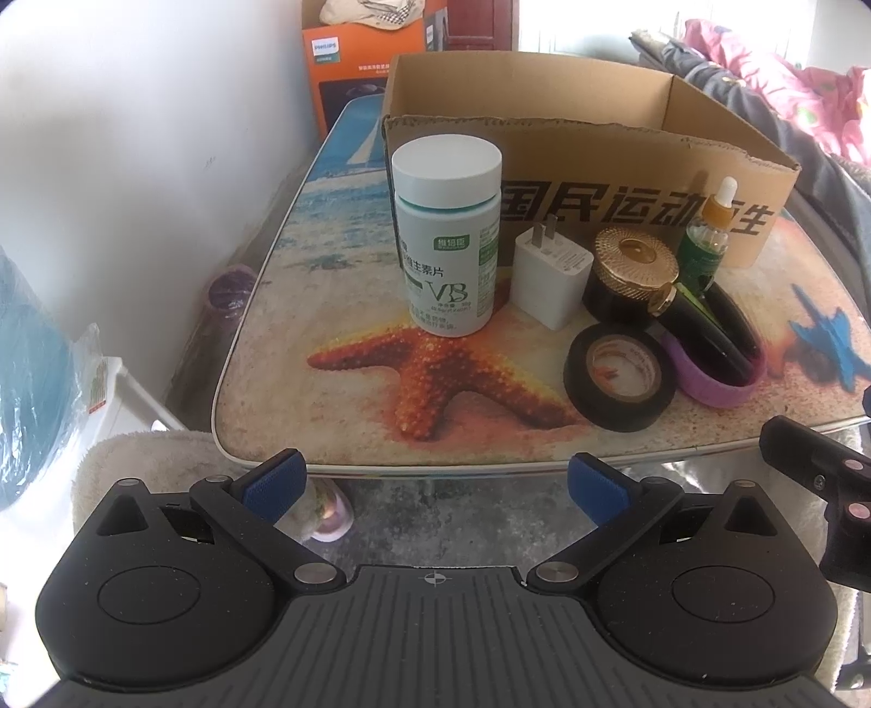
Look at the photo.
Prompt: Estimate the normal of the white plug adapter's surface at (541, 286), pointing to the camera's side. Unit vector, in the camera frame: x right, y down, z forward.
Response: x=-0.72, y=0.57, z=-0.40

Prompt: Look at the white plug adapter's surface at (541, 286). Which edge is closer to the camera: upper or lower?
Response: upper

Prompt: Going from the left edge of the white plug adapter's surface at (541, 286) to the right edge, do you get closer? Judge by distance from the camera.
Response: yep

